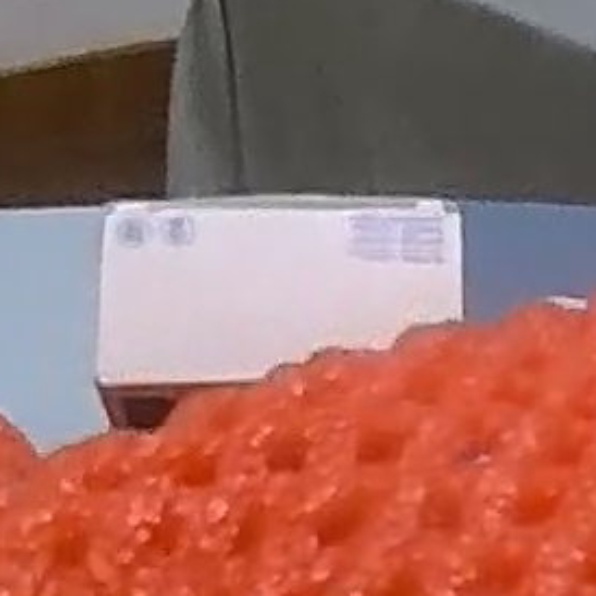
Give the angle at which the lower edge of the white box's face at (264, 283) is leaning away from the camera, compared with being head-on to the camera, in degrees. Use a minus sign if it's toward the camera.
-23
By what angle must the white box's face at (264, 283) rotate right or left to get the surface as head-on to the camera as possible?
Turn it left by 1 deg.
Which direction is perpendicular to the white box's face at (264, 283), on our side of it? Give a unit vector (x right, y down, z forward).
(0.04, -0.39, -0.92)
